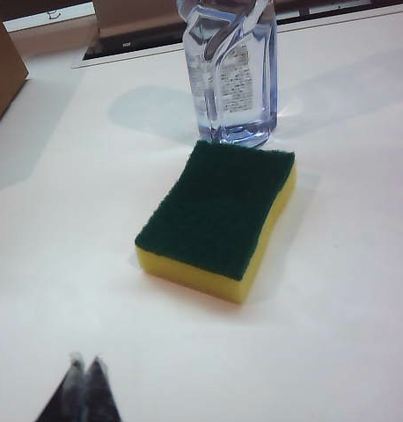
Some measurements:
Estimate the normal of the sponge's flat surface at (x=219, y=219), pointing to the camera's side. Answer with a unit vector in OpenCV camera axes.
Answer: x=-0.12, y=-0.64, z=-0.76
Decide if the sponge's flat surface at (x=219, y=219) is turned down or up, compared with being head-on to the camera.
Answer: up
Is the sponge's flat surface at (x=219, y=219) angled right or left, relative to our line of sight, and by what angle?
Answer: left by 6 deg
